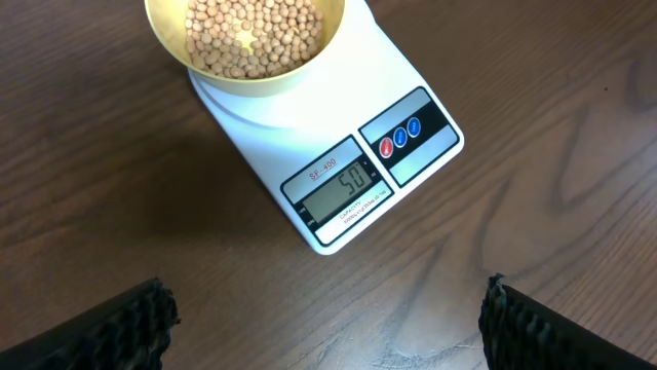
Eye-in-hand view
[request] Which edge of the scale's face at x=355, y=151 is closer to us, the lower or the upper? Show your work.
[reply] Normal (right, down, forward): (0.22, -0.09, -0.97)
Result: The lower edge
